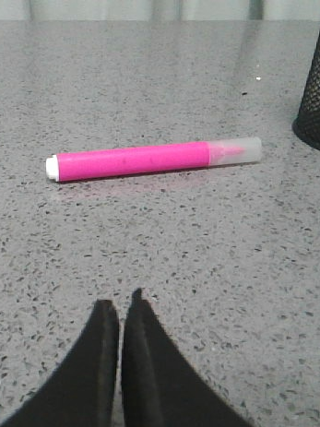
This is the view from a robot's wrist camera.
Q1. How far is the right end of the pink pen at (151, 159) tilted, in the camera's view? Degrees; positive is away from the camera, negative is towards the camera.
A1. 19

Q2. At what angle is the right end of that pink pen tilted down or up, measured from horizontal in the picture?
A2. 6° up

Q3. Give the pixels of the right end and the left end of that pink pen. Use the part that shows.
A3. (261, 148) and (46, 170)

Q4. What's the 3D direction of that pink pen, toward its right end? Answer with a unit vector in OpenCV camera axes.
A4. x=0.94, y=-0.12, z=0.31

